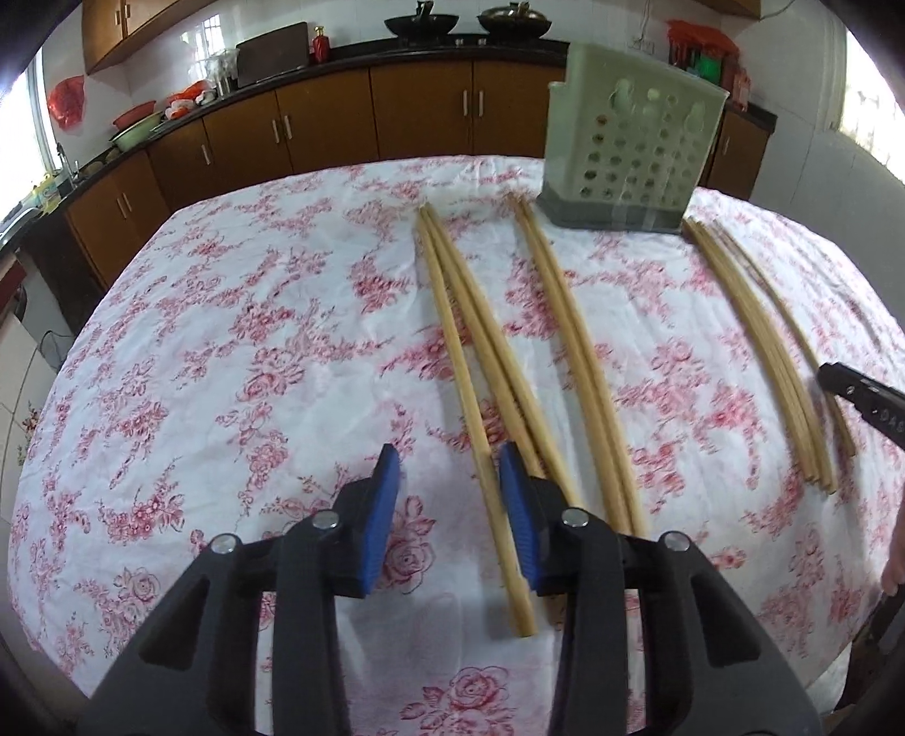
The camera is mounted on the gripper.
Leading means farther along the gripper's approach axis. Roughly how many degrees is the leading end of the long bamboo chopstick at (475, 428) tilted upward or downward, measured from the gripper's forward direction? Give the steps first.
Ends: upper (420, 218); lower (527, 636)
Axis, lower to upper (right, down, forward): [-0.19, -0.79, 0.59]
Fingers: [-0.02, -0.26, 0.97]
Result: upward by 38°

